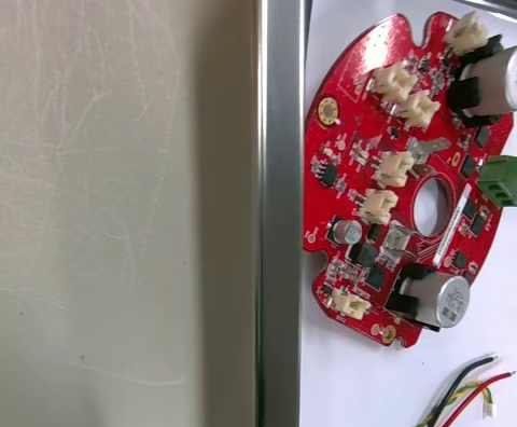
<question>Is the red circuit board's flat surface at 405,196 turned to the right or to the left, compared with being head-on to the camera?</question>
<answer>Right.</answer>
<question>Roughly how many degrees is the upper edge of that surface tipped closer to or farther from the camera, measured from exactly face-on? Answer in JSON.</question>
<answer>{"direction": "closer", "degrees": 4}</answer>
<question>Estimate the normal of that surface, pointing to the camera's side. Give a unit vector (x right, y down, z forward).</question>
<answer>[0.55, 0.03, -0.83]</answer>
